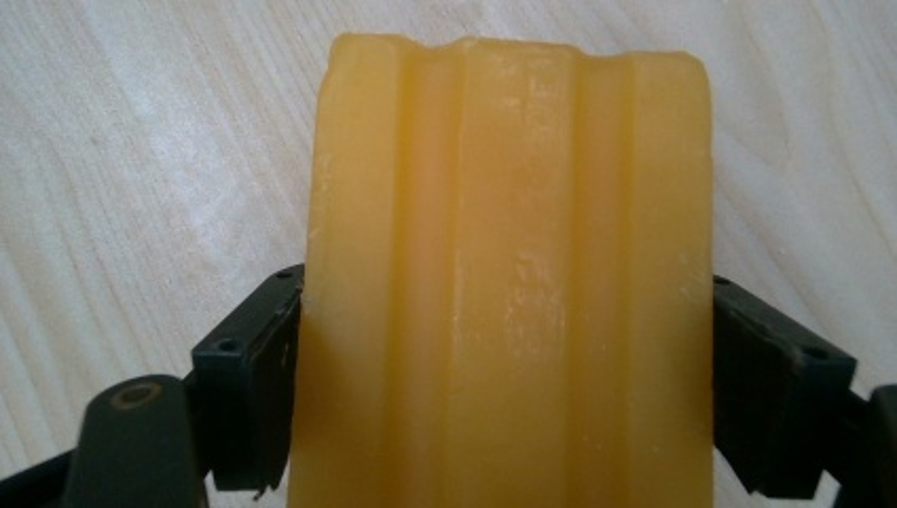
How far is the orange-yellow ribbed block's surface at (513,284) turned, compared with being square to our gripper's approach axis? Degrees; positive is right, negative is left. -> -1
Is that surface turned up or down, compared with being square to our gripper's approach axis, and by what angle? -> up by 21 degrees
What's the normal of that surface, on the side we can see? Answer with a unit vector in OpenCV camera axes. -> x=0.00, y=-0.05, z=-1.00
